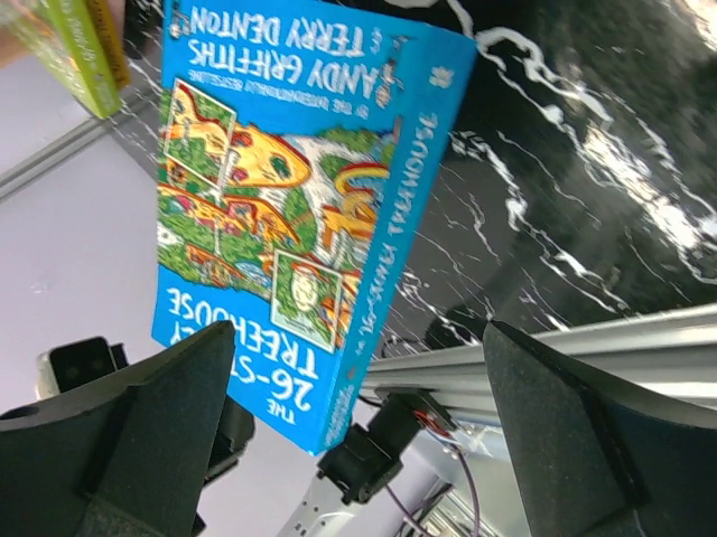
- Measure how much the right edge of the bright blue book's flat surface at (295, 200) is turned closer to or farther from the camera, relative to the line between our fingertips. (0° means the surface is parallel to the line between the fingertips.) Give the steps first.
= Normal (right, down, forward): [-0.53, 0.24, -0.81]
Line between the fingertips: [1.00, -0.01, -0.01]
Result: Closer to the camera by 32 degrees
